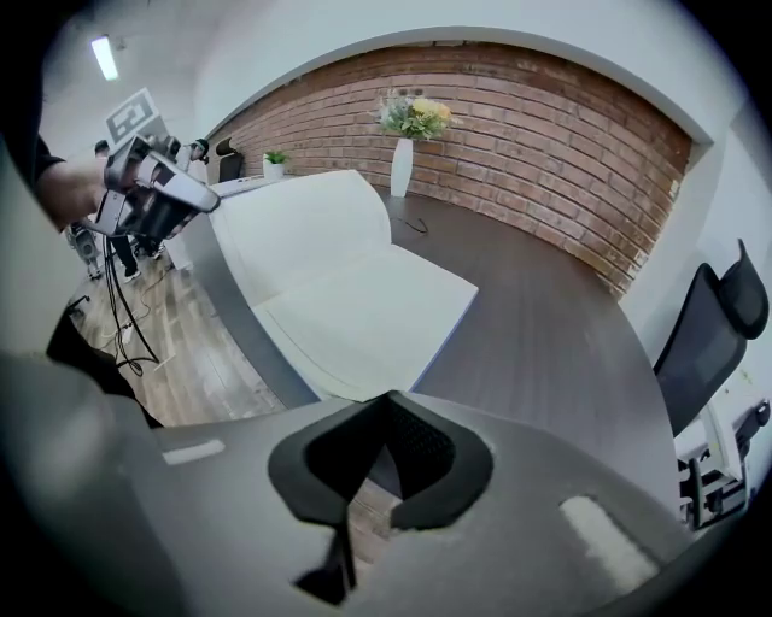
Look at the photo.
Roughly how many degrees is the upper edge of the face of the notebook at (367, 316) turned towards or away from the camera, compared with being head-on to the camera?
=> 42° away from the camera
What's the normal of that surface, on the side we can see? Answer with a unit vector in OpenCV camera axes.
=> [0.12, -0.71, -0.70]
